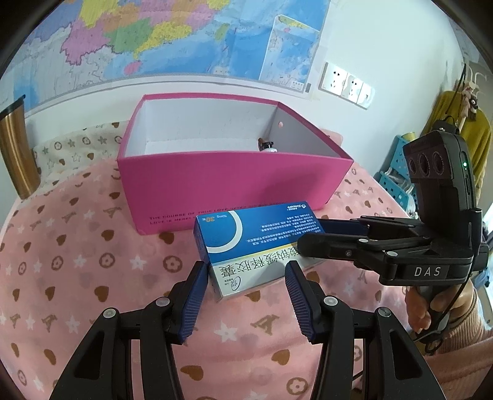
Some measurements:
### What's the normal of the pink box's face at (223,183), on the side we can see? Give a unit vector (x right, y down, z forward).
(0.33, 0.69, -0.64)

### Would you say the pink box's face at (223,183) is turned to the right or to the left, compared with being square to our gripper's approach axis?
right

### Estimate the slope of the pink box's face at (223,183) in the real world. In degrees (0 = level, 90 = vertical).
88°

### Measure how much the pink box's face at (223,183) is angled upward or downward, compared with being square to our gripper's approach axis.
36° down

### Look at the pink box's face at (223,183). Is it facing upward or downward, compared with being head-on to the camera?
down

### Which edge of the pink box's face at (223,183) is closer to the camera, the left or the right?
left

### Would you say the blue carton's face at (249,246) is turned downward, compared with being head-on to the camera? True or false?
false

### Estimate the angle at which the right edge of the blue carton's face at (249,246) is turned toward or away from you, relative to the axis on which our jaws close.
15° away

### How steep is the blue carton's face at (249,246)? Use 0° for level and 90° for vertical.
10°

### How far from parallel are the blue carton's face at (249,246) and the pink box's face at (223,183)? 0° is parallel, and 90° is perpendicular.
82°

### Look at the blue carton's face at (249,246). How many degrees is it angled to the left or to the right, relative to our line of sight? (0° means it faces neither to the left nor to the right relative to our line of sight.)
18° right

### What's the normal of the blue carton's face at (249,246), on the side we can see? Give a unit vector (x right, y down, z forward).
(0.28, -0.61, -0.74)

